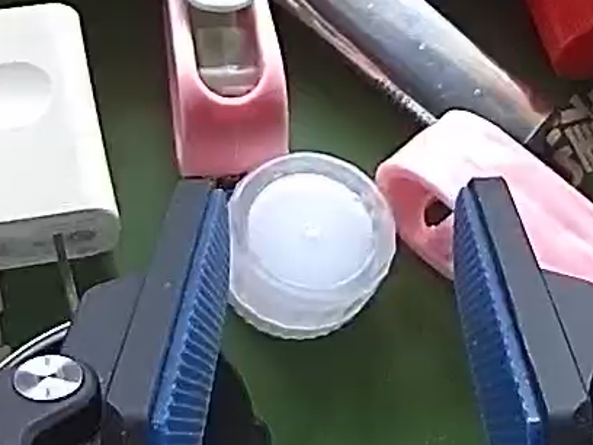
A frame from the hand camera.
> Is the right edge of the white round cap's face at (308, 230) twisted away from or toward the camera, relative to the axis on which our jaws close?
Away from the camera
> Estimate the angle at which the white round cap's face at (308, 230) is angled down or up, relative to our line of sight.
Up by 12 deg
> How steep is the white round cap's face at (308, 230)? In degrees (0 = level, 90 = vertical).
11 deg
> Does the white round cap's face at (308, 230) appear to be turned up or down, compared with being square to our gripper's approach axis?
Up
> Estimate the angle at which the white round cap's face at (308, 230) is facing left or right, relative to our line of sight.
Right by 11 deg
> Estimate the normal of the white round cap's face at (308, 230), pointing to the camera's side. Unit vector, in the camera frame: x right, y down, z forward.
[0.17, -0.21, -0.96]
